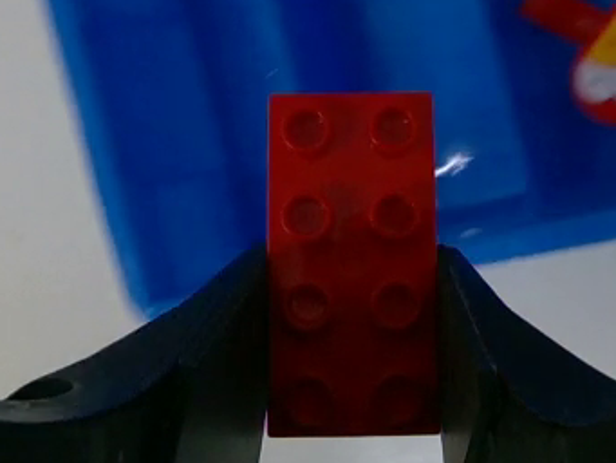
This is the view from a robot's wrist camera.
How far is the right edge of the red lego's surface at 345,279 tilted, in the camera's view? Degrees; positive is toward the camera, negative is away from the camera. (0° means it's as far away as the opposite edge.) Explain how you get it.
Normal (right, down, forward): x=-0.12, y=-0.13, z=-0.98
Result: 4
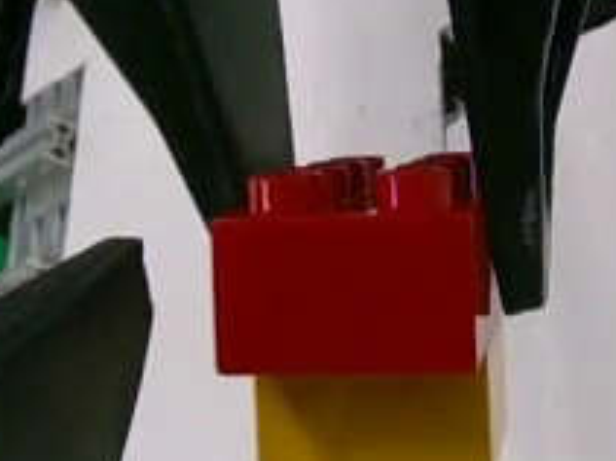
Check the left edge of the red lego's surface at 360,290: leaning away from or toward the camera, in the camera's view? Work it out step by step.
Normal (right, down, forward): x=-0.23, y=0.06, z=-0.97
Result: away
